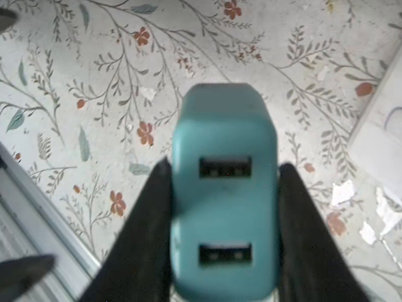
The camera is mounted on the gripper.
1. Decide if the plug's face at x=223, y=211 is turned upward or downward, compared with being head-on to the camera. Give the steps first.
Normal (right, down, forward): x=-0.04, y=0.30, z=-0.95
Result: downward
